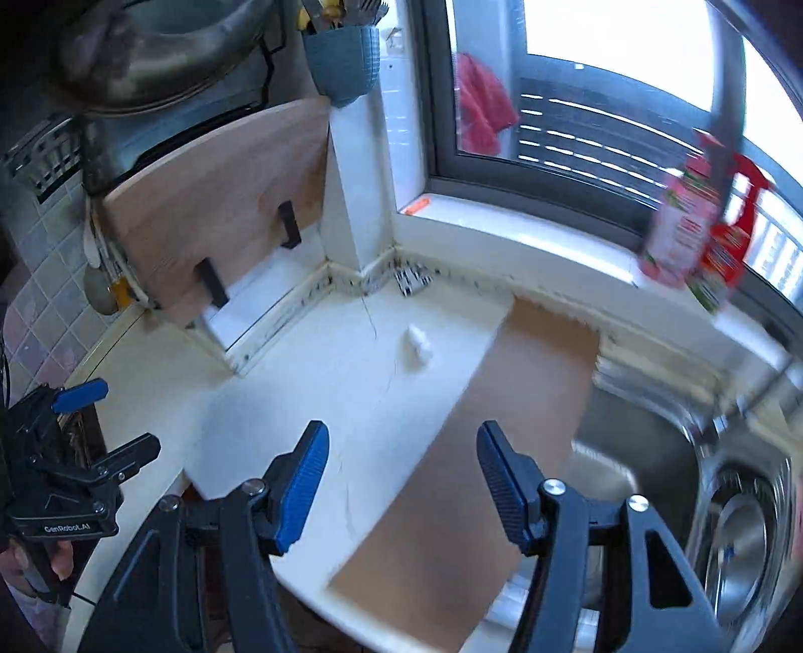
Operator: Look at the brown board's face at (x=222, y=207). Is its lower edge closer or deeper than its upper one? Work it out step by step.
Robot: Normal (right, down, forward): [0.82, 0.55, -0.16]
Result: Deeper
